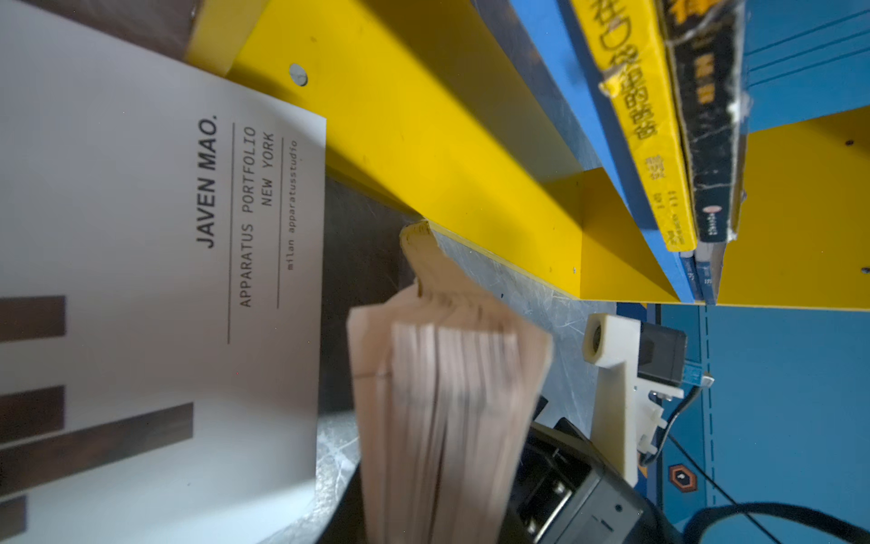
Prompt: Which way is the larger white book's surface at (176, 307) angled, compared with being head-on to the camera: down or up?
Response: Down

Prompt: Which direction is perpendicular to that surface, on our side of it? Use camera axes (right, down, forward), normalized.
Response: [0.73, 0.08, -0.68]

